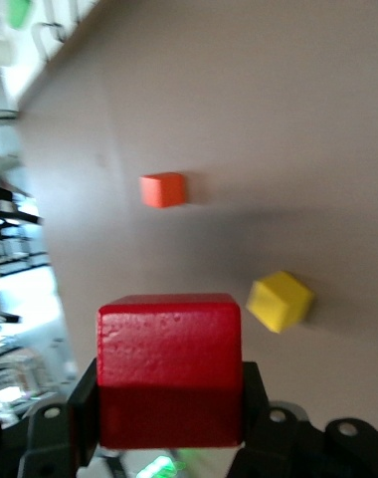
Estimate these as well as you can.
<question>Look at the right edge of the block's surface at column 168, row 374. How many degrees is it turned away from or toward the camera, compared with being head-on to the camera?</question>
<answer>7 deg toward the camera</answer>
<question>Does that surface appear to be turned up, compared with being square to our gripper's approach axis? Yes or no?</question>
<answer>Yes</answer>
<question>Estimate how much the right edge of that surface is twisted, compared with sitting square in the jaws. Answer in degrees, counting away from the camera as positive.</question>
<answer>-3</answer>
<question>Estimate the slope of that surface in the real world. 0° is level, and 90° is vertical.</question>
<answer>54 deg</answer>
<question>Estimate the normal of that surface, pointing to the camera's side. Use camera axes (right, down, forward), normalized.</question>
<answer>x=-0.08, y=-0.09, z=-0.99</answer>
